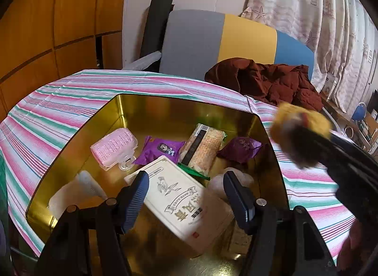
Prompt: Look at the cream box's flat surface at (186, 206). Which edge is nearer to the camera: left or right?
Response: Left.

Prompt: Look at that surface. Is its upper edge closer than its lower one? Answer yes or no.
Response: No.

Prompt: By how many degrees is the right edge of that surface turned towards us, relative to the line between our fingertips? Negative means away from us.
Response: -7

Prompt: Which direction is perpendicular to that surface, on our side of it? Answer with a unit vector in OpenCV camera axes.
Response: x=0.14, y=-0.78, z=-0.61

